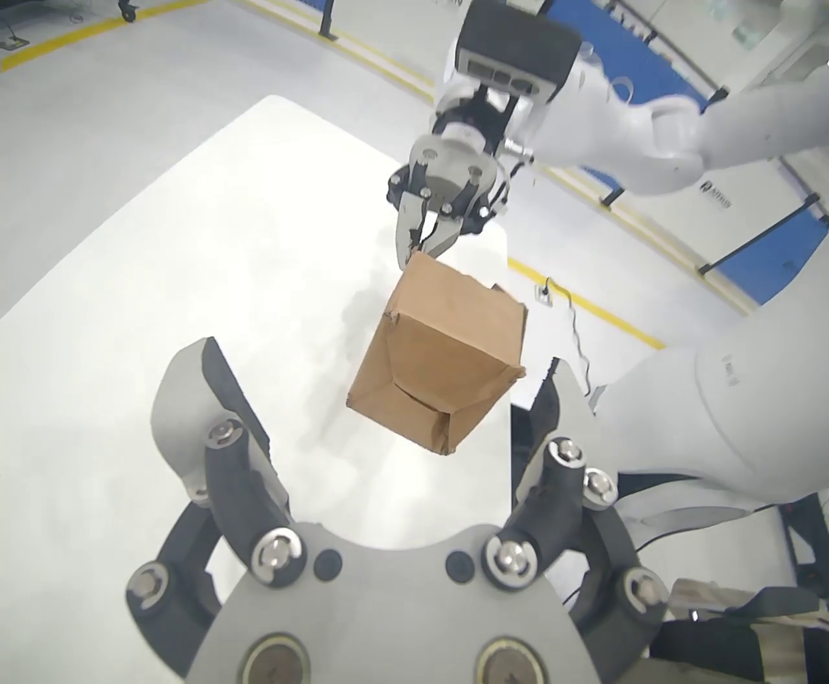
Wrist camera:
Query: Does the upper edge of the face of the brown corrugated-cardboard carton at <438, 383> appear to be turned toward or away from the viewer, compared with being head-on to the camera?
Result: Toward
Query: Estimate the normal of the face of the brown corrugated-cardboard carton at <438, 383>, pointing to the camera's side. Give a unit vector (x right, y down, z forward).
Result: x=-0.24, y=0.58, z=-0.78
